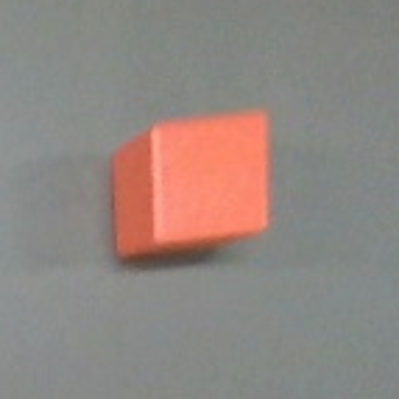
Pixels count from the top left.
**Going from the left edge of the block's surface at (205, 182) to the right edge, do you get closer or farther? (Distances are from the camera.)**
farther

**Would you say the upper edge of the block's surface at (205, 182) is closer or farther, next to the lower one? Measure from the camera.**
farther

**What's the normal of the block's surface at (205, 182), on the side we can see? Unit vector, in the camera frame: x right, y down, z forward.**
x=0.38, y=-0.12, z=-0.92

